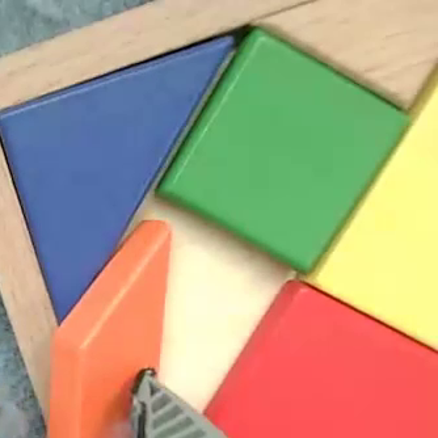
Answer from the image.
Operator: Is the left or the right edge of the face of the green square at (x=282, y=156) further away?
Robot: right
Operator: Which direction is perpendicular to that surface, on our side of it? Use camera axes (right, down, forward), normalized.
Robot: x=0.27, y=0.07, z=-0.96
